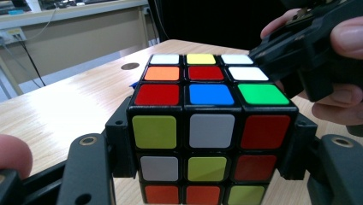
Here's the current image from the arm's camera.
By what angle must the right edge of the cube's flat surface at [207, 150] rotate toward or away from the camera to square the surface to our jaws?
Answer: 0 degrees.
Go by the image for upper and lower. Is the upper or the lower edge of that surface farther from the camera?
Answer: Lower.
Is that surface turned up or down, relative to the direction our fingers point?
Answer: Down.
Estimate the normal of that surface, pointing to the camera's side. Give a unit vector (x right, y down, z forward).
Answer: x=0.00, y=0.45, z=-0.89
